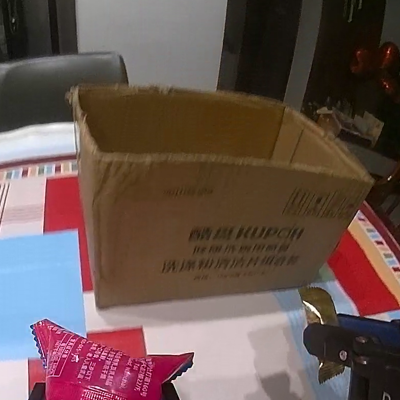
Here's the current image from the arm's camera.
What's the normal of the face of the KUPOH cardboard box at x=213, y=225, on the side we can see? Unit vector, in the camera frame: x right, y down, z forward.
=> [0.31, 0.61, -0.73]
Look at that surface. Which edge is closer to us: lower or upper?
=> upper
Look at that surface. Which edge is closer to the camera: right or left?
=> left
